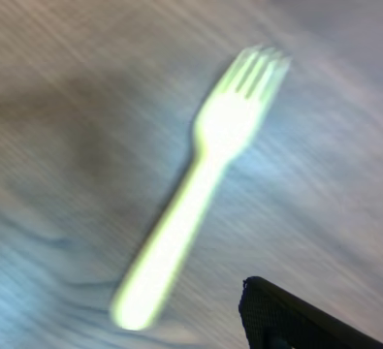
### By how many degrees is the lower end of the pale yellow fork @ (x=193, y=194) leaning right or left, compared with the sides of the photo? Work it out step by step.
Ends: lower (x=126, y=331); upper (x=264, y=46)
Result: 26° left

